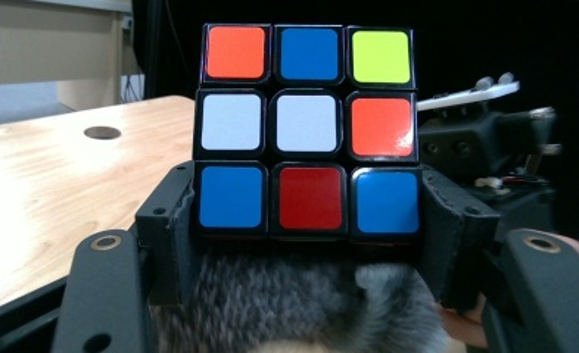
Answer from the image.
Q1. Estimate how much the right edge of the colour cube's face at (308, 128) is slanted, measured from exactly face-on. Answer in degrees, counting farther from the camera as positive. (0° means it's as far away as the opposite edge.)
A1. 6

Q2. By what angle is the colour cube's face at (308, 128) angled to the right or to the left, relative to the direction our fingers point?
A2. 2 deg left.

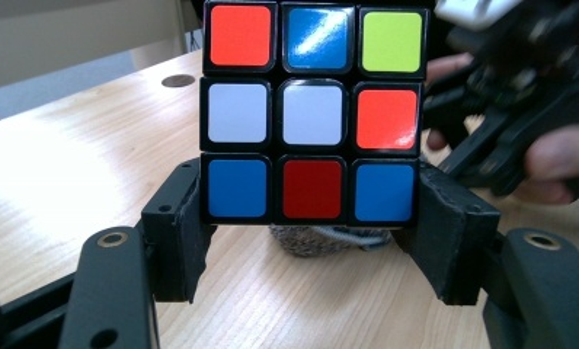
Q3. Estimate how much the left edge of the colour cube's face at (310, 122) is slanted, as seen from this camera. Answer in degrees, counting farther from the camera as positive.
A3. -5

